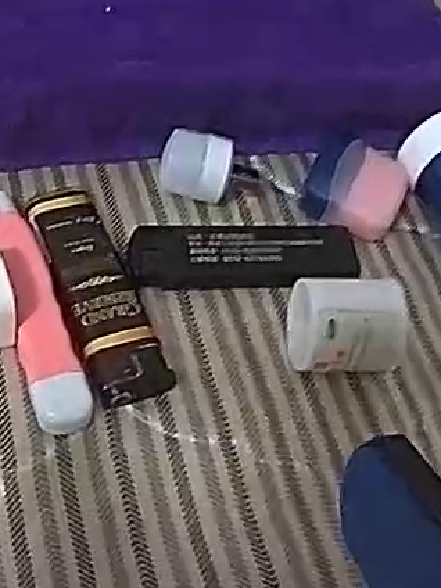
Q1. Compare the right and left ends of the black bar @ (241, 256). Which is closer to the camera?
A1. left

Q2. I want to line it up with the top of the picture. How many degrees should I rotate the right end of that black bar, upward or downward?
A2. turn it down by 2 degrees

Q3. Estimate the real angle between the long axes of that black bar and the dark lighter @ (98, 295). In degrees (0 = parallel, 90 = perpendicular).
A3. 78 degrees

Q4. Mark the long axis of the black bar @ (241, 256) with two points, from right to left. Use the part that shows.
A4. (361, 252) and (121, 260)

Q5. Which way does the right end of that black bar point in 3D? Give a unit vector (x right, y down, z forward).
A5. [0.96, -0.03, 0.27]

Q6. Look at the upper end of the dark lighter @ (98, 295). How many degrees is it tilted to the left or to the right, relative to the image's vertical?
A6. left by 21 degrees

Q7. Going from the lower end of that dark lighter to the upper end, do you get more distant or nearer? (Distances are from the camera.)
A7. more distant

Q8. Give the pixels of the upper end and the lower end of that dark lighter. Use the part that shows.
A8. (56, 186) and (139, 405)

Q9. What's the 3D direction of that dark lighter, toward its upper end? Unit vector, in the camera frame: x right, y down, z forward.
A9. [-0.38, -0.79, 0.47]

